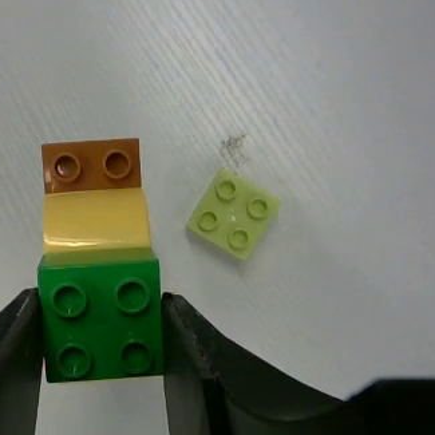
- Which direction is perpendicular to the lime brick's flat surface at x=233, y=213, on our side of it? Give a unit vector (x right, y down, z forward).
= x=0.00, y=-0.07, z=-1.00
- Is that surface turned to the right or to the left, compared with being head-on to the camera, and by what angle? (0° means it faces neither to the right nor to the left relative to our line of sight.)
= 2° right.
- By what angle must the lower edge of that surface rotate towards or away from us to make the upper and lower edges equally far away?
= Turn it 4° away from us.
